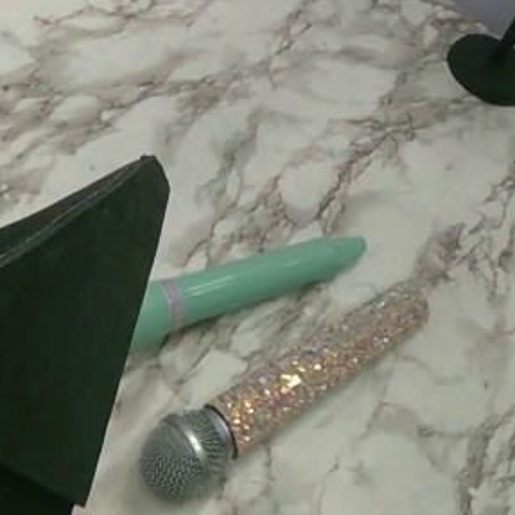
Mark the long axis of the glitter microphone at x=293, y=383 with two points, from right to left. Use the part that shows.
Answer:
x=423, y=296 and x=145, y=482
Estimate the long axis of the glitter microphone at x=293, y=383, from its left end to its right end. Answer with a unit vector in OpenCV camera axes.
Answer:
x=0.78, y=-0.37, z=0.50
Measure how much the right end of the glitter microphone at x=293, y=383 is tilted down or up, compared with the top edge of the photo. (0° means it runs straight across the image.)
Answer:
Up by 34°.
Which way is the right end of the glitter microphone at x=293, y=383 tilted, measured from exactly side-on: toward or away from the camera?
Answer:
Away from the camera.
